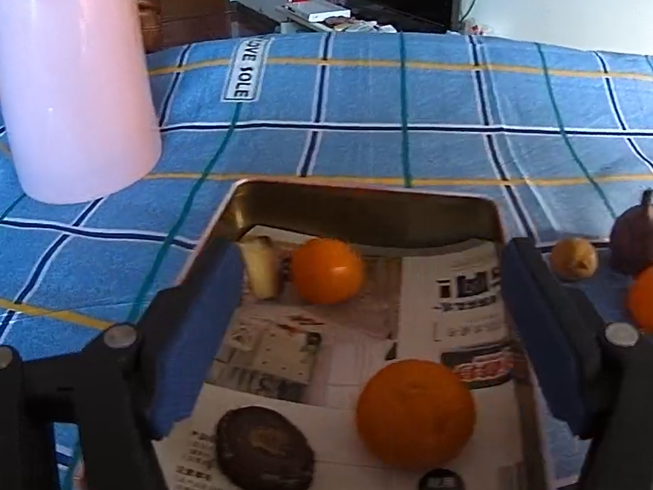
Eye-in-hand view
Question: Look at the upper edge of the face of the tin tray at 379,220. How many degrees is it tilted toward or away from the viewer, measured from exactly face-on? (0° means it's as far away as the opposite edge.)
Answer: 42° toward

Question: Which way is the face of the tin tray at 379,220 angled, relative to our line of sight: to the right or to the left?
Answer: left

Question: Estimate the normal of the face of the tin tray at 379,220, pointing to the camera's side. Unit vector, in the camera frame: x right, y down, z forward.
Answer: x=-0.20, y=0.70, z=-0.69

